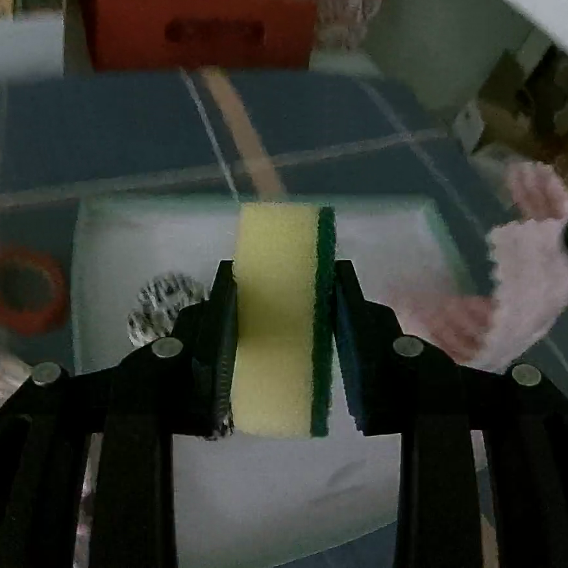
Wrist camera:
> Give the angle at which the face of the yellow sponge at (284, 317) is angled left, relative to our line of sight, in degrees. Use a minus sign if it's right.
5
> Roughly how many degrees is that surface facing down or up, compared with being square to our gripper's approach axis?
36° up.
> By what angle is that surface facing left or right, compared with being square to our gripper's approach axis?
8° left.
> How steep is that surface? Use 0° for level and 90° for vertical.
33°.
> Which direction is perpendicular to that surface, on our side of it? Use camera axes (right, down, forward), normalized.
x=-0.08, y=-0.07, z=-0.99
